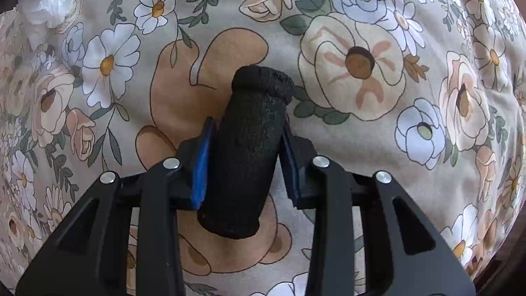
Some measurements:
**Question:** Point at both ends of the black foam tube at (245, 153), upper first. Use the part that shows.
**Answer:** (262, 66) and (226, 237)

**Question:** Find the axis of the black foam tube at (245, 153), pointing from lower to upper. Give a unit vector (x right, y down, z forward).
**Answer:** x=0.18, y=-0.98, z=0.01

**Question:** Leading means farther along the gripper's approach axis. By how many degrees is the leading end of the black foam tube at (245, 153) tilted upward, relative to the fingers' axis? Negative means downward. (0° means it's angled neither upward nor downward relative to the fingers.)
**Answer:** 55

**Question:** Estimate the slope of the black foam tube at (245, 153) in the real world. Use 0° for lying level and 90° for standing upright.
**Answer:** 0°

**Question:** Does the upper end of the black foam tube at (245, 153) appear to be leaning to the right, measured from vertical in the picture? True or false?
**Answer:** true

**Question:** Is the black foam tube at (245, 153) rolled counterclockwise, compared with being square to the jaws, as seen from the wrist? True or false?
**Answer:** false

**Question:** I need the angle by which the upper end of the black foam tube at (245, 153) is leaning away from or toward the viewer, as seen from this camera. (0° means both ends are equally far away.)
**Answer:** toward by 2°

